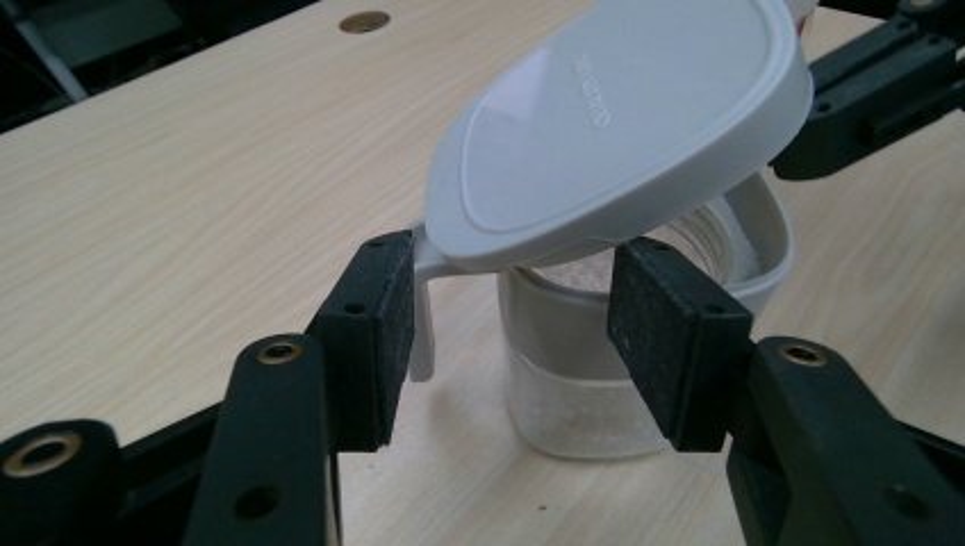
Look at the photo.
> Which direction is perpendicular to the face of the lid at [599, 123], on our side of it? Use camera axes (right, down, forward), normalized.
[-0.53, -0.56, -0.64]
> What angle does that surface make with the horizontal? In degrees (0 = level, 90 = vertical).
28°
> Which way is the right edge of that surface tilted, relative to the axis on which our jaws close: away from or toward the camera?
toward
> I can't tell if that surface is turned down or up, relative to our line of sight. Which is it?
up
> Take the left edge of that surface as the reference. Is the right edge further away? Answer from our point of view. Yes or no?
no
